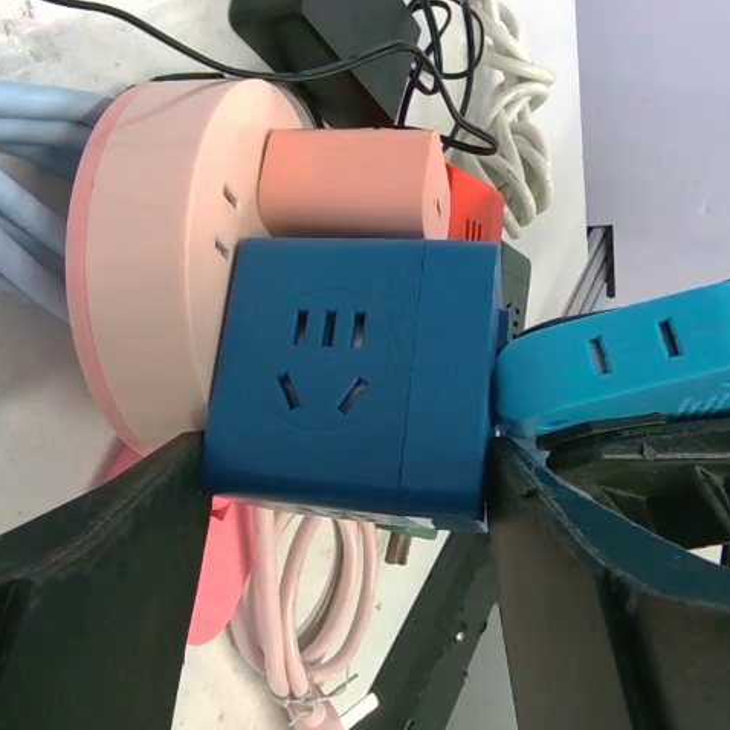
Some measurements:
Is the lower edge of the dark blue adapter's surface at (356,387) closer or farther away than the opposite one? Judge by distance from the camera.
Closer
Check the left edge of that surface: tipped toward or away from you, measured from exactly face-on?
Away
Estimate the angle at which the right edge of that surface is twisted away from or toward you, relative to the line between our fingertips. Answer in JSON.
{"direction": "toward", "degrees": 8}
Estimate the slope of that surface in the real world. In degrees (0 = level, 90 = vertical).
70°
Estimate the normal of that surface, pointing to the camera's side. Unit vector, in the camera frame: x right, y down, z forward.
[-0.15, -0.20, -0.97]
